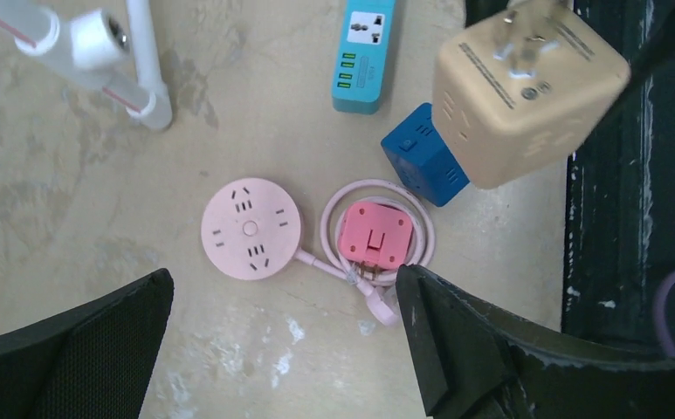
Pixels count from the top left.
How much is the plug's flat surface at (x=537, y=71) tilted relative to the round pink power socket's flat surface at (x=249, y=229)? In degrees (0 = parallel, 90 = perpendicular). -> 14°.
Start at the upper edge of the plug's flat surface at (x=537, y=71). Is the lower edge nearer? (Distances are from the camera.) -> Yep.
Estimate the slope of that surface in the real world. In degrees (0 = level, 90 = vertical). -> 14°.
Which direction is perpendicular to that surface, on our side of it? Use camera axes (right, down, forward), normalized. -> (-0.17, -0.35, -0.92)
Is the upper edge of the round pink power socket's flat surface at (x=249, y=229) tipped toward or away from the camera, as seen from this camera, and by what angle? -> 5° away from the camera.
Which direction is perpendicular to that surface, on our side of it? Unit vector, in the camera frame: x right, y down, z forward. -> (-0.05, -0.14, -0.99)
